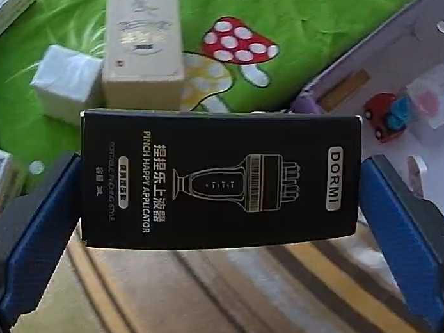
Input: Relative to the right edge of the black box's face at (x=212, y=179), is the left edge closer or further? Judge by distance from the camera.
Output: closer
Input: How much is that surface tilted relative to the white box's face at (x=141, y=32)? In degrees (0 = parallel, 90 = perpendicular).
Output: 24°
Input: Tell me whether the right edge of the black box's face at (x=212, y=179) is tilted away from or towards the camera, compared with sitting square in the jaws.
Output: away
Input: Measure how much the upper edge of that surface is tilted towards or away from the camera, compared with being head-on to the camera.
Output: 8° towards
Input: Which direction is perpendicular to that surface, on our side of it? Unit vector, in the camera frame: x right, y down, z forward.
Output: x=0.19, y=0.10, z=-0.98
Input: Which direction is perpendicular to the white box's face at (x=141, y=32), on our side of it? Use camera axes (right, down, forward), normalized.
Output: x=0.14, y=-0.30, z=-0.94
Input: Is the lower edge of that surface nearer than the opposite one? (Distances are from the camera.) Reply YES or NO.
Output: YES
